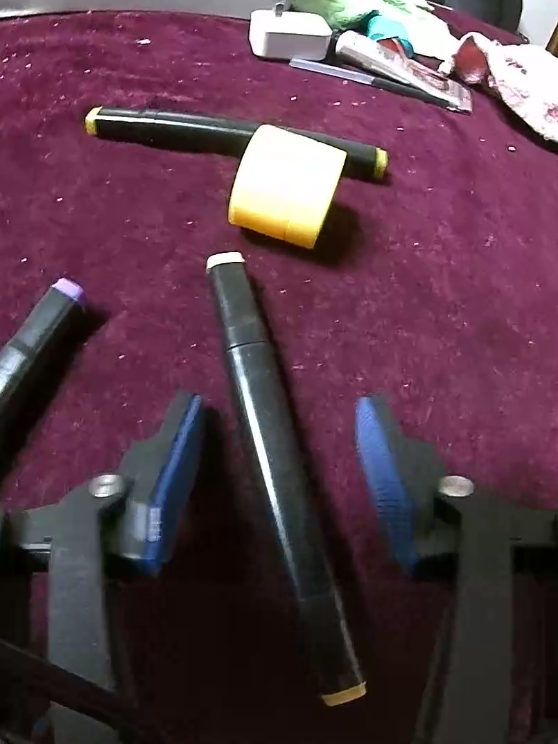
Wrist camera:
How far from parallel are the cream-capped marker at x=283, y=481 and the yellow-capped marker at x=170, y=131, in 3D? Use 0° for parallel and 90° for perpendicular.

69 degrees

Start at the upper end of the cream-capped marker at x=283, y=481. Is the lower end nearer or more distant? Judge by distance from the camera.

Nearer

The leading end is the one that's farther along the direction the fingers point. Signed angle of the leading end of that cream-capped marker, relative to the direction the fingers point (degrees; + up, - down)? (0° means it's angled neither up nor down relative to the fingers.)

44

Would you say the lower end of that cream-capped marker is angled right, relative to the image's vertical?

Yes

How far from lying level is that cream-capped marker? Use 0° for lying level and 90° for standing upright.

1 degree

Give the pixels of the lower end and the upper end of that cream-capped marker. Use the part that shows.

x=347, y=701 and x=226, y=252

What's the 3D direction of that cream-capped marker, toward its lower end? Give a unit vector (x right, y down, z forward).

(0.24, 0.90, -0.35)

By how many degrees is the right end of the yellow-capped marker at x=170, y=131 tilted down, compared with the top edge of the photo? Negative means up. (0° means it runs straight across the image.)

7

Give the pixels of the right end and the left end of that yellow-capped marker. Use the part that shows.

x=257, y=144 and x=84, y=122

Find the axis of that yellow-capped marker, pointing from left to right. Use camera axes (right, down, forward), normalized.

(0.98, 0.17, 0.10)

